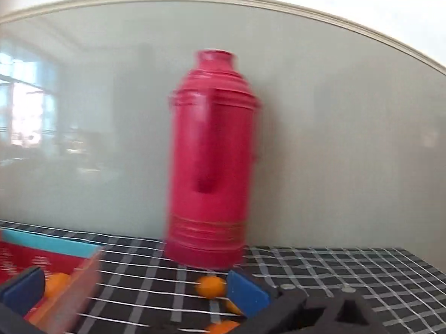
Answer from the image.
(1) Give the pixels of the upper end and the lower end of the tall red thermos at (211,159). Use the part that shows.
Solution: (213,49) and (202,269)
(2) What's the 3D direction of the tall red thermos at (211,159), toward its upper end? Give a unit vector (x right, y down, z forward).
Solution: (0.07, -0.99, -0.09)
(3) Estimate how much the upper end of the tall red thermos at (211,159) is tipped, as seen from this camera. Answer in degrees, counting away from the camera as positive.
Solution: -4
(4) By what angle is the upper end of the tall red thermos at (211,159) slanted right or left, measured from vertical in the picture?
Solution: 3 degrees right
